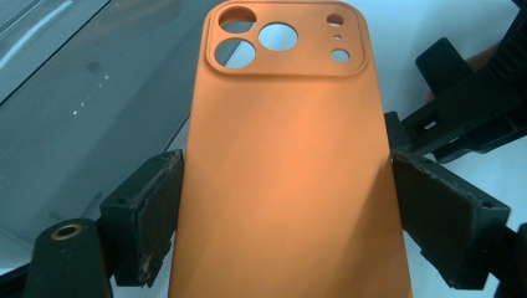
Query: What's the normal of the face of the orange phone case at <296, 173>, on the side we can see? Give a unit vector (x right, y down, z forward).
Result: x=0.00, y=-0.33, z=-0.94
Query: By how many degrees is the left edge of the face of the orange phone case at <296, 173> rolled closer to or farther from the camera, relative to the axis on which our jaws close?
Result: 0°
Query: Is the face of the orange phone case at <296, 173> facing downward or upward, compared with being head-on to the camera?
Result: up
